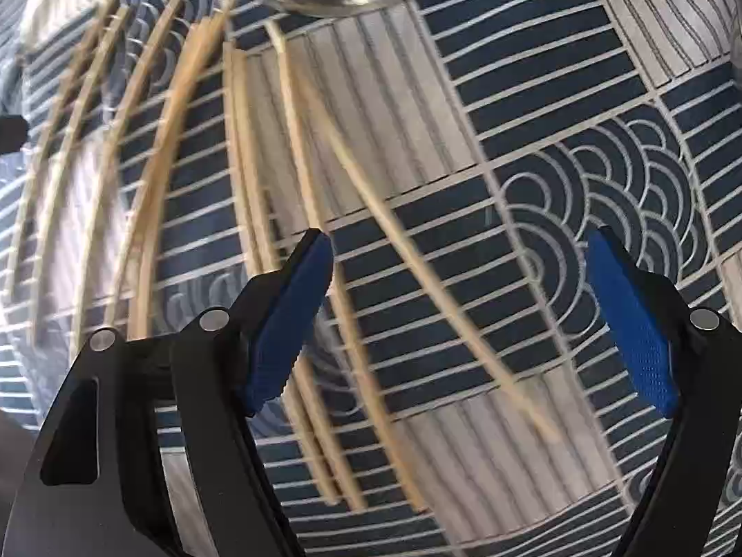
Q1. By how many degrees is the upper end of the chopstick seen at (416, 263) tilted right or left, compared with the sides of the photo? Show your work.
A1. Ends: upper (292, 69); lower (556, 441)
Result: left by 35 deg

